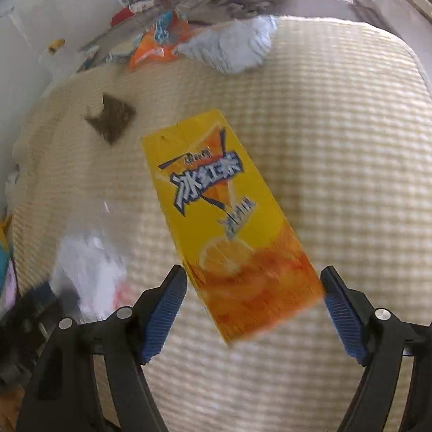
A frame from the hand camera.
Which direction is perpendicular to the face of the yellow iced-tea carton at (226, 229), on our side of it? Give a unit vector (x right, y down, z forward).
x=-0.06, y=-0.38, z=-0.92

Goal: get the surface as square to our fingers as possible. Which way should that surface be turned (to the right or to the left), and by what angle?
Turn it left by 6 deg.

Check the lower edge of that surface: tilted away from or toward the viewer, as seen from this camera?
Toward.

